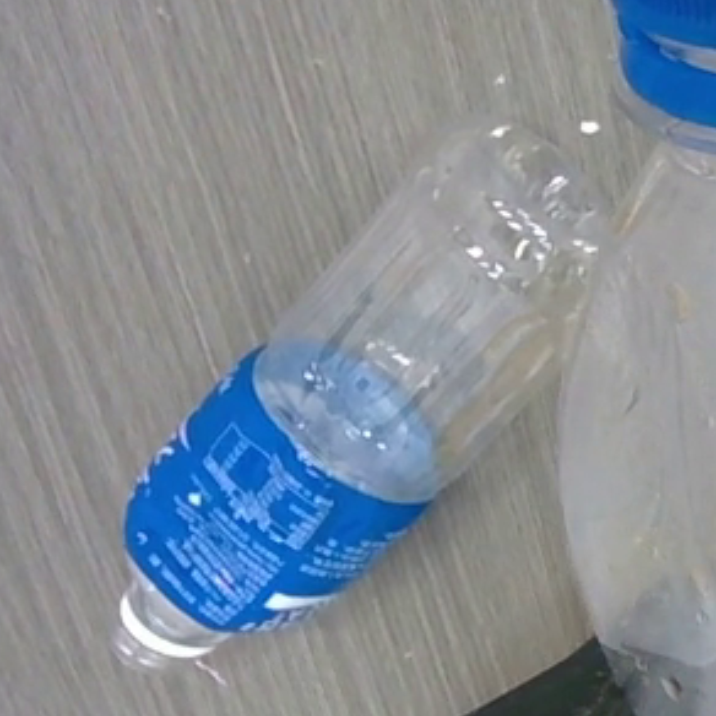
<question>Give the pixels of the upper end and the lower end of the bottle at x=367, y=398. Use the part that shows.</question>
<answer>x=569, y=161 and x=139, y=667</answer>
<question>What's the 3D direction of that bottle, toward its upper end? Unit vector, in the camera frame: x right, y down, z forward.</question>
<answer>[0.54, -0.71, -0.45]</answer>
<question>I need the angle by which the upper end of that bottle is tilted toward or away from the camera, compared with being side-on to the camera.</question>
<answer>Toward the camera by 30 degrees.</answer>
